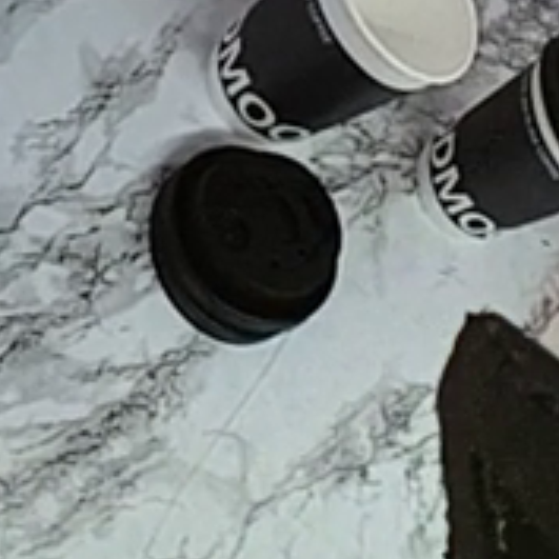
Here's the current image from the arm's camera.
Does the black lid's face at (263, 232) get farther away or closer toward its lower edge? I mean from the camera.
closer

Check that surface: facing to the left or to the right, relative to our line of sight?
to the right

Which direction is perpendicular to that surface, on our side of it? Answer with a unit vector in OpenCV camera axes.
(0.53, -0.34, -0.78)

